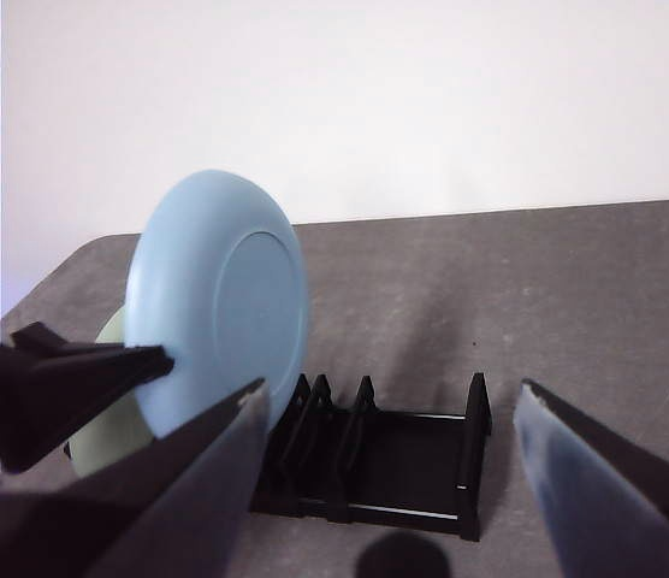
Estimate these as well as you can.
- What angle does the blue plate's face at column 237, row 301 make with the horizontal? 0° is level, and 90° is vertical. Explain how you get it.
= Normal (right, down, forward): [0.90, 0.03, -0.44]
Up: [-0.27, -0.77, -0.58]
Result: 89 degrees
